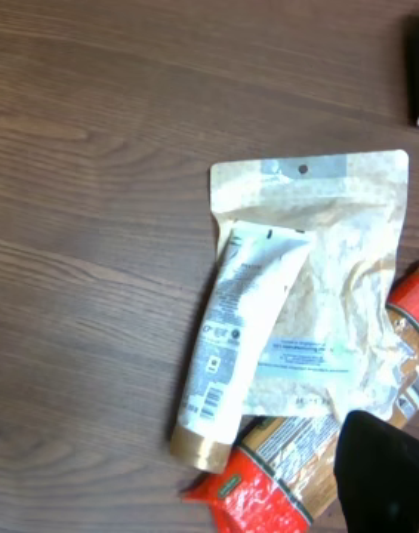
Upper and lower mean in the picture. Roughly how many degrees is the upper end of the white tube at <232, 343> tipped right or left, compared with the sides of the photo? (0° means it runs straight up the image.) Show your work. Ends: upper <271, 223>; lower <192, 465>
Result: right by 18°
